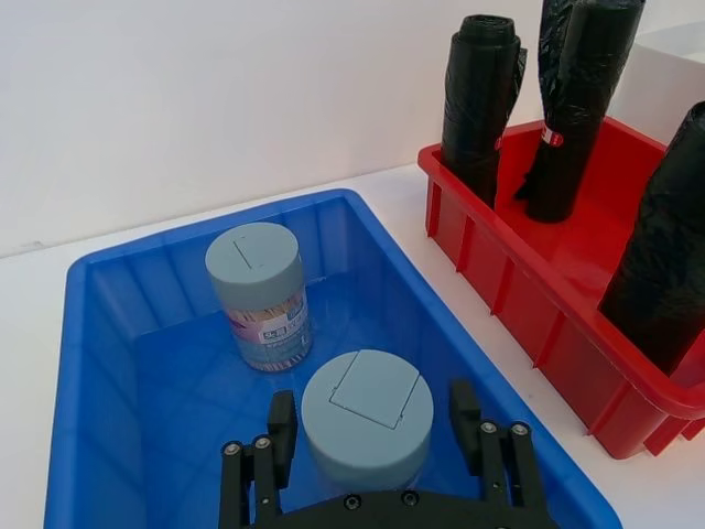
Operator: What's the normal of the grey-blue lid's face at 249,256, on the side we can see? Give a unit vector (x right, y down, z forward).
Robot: [0.00, -0.71, -0.70]
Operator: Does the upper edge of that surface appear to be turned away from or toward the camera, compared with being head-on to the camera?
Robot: away
